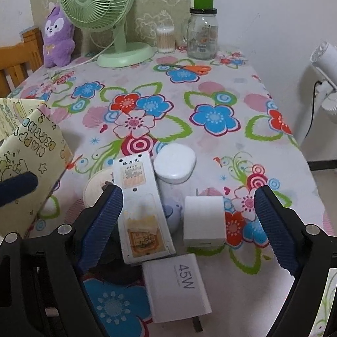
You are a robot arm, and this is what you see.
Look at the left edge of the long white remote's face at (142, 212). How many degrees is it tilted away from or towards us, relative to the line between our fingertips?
Away by 5°.
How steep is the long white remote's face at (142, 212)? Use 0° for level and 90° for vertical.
5°.
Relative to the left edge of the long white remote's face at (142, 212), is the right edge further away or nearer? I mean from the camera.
Nearer.
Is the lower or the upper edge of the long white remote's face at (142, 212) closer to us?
Lower.
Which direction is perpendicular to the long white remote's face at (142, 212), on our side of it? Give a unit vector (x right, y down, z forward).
x=-0.16, y=-0.61, z=-0.77
